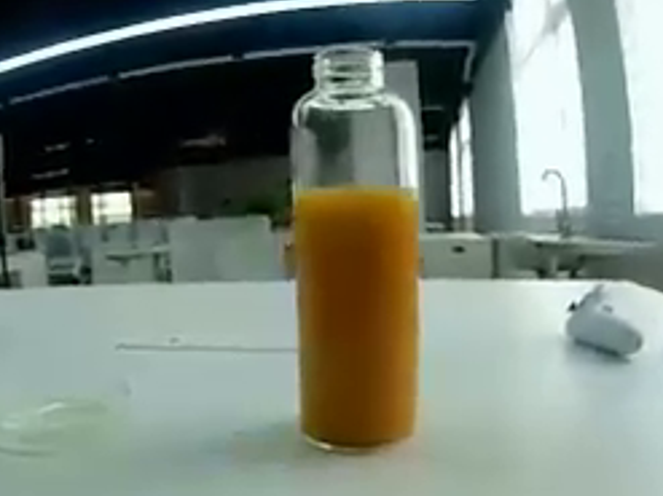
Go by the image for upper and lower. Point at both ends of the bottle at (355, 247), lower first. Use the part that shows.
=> (357, 449) and (347, 46)
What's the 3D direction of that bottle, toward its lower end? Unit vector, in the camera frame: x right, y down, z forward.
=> (0.02, 1.00, 0.03)
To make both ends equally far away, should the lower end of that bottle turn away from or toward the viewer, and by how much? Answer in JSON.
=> {"turn": "toward", "degrees": 2}
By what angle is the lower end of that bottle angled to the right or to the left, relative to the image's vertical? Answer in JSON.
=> {"direction": "right", "degrees": 1}
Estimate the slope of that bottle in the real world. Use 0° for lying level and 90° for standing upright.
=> 88°.
